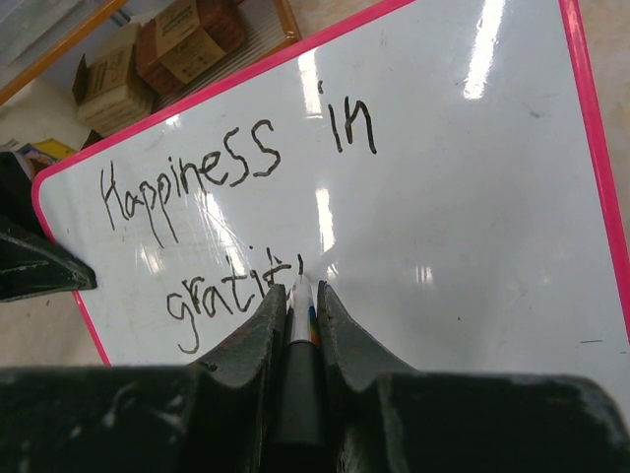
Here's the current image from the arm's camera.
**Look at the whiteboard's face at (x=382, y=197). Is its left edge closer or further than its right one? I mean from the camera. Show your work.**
Normal (right, down, forward): (-0.35, 0.24, -0.91)
Result: Further.

